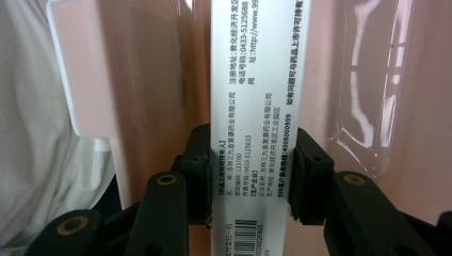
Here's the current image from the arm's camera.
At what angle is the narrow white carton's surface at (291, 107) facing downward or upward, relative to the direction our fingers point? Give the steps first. Normal (right, down, forward): [-0.08, 0.31, -0.95]
Fingers: [-0.01, -0.30, 0.96]
Result: 1° downward
